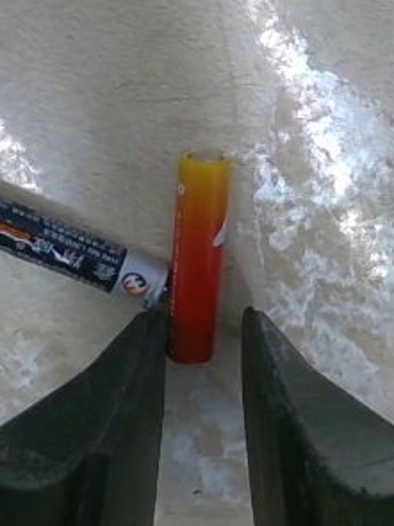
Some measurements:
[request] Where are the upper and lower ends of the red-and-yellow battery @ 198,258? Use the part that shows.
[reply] 206,153 and 191,363
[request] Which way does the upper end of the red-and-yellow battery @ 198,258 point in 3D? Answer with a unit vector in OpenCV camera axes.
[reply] [0.07, -0.94, -0.34]
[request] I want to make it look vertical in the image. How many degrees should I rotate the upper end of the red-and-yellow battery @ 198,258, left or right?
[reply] Turn it left by 4 degrees.
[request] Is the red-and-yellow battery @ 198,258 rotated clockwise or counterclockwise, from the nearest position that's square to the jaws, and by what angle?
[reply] Clockwise by 5 degrees.
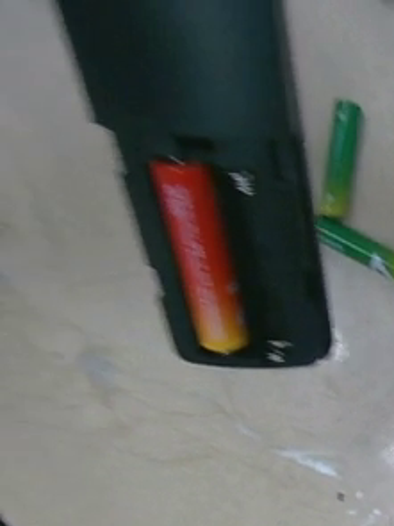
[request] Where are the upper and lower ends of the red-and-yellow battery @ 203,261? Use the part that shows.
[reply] 179,161 and 226,353
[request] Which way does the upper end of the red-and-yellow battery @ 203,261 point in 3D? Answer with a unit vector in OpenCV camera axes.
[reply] [-0.16, -0.92, -0.36]
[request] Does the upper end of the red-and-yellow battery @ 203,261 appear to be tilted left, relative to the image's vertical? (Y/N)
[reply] Y
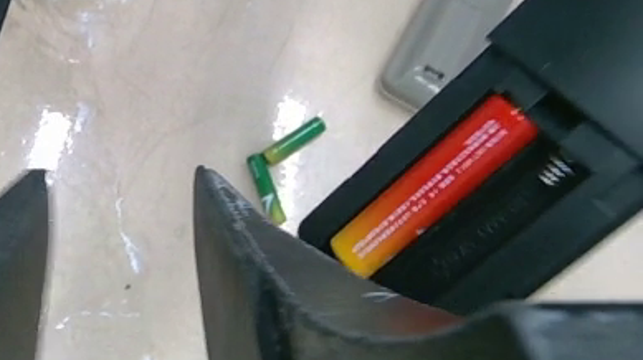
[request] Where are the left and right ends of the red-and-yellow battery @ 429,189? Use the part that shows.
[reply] 344,264 and 520,110
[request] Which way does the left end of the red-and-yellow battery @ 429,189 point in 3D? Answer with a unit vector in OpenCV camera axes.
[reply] [-0.71, 0.69, 0.15]
